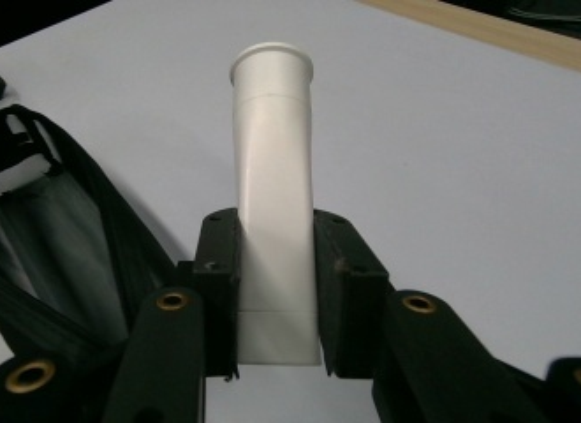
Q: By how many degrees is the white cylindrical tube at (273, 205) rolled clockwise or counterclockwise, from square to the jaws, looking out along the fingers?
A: 1° counterclockwise.
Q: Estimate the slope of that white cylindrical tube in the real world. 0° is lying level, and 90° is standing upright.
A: 18°.
